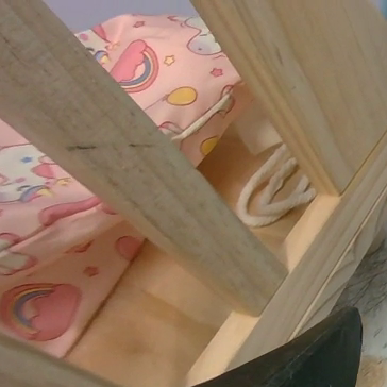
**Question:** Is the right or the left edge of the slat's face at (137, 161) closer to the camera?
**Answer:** left

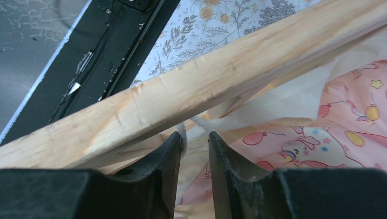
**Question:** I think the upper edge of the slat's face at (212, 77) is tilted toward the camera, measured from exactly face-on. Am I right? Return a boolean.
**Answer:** false

